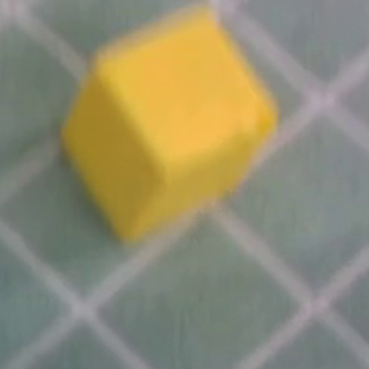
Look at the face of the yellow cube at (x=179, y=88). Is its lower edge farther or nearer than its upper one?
nearer
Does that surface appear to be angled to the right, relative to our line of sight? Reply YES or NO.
YES
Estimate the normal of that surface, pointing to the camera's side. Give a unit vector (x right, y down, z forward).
x=0.29, y=-0.44, z=-0.85
